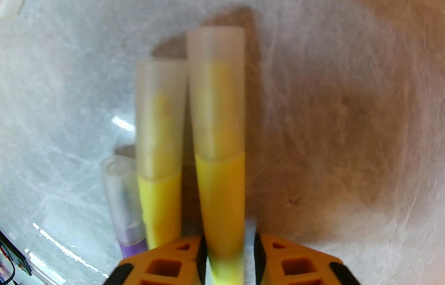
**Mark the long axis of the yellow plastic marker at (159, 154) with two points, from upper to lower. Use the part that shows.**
(161, 59) and (164, 248)

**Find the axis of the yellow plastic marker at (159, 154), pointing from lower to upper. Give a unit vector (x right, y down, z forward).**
(0.08, -0.95, -0.31)

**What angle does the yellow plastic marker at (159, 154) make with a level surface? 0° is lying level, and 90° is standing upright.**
7 degrees.

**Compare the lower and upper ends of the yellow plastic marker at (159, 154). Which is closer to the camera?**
Upper.

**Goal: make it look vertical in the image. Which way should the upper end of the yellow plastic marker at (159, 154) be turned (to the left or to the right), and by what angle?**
Turn it right by 1 degree.

